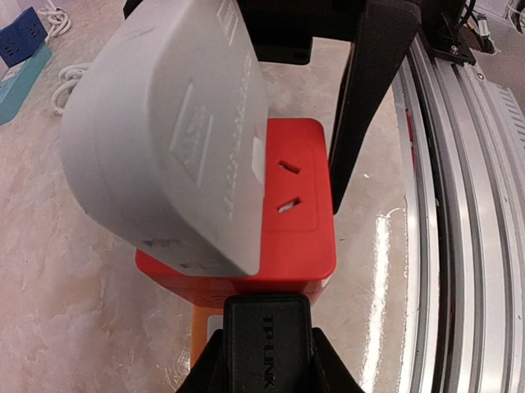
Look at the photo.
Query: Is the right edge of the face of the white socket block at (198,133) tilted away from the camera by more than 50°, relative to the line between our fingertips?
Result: yes
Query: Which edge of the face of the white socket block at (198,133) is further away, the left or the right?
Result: the right edge
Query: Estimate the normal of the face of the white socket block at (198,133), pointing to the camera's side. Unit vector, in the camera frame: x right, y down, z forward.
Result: (0.96, -0.05, -0.28)
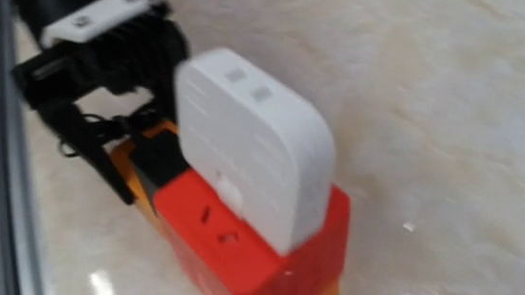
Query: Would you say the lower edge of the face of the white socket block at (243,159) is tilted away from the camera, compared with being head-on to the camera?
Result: yes
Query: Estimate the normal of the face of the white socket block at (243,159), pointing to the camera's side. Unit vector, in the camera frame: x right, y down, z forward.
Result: (-0.73, 0.44, -0.52)
